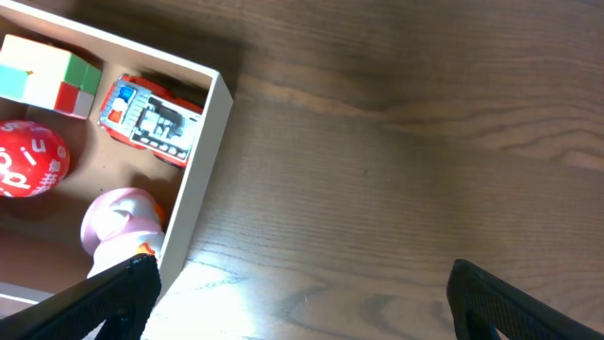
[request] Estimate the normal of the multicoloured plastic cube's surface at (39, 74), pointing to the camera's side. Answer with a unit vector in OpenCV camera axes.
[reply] (0.26, 0.08, -0.96)
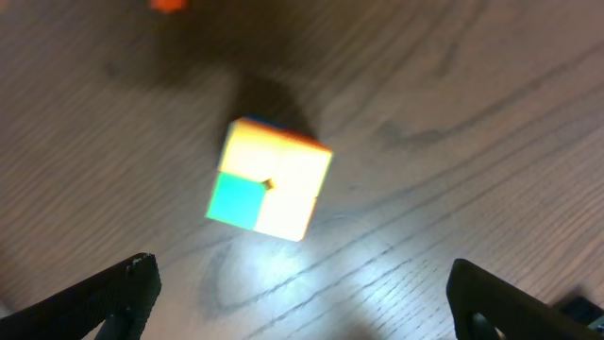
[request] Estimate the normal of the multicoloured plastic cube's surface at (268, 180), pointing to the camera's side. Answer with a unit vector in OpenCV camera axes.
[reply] (0.09, 0.24, -0.97)
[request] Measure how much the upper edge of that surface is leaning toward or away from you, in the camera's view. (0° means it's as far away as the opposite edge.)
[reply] 16° toward me
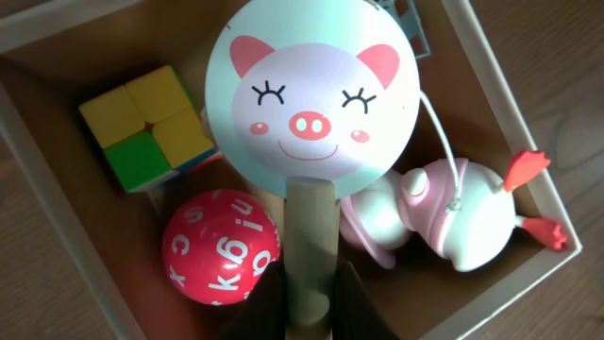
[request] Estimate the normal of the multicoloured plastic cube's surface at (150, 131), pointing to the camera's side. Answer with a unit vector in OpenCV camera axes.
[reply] (0.16, -0.03, -0.99)
